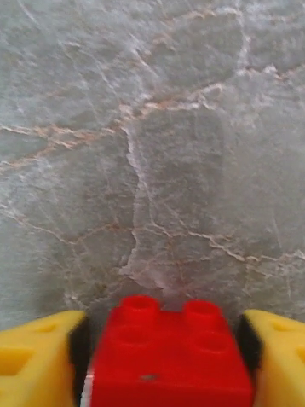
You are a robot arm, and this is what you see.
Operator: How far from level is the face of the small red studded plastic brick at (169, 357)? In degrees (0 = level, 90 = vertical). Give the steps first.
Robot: Normal (right, down, forward): [0.08, -0.94, -0.33]
Up: [-0.03, 0.13, -0.99]
Result: 78°.
